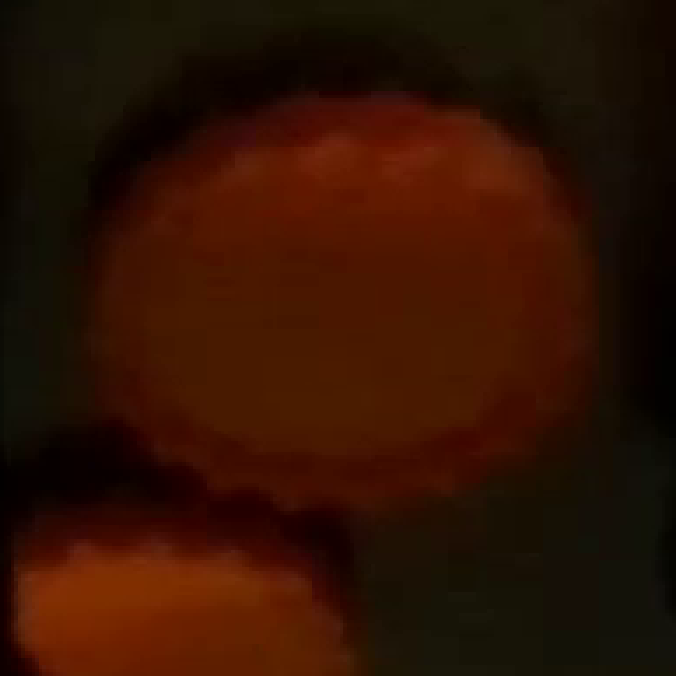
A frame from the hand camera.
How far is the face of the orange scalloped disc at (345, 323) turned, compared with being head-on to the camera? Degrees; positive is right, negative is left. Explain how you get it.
Normal (right, down, forward): x=0.09, y=0.47, z=-0.88
Result: 6
